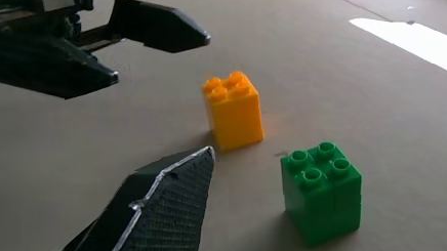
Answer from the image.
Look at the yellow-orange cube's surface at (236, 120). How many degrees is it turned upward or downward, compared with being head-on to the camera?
32° downward
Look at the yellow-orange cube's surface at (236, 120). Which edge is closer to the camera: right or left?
The left edge
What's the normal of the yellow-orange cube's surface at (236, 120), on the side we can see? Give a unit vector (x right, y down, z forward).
[0.20, 0.53, -0.82]
